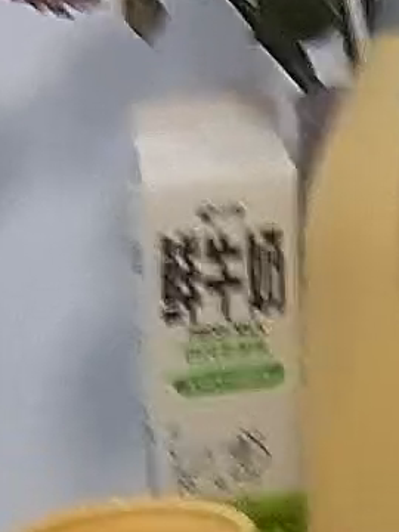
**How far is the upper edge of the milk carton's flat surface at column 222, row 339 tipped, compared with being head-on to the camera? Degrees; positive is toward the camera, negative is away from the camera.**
7

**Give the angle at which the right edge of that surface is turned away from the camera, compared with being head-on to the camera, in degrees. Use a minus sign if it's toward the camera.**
5

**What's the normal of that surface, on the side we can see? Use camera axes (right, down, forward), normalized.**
[0.07, 0.05, -1.00]

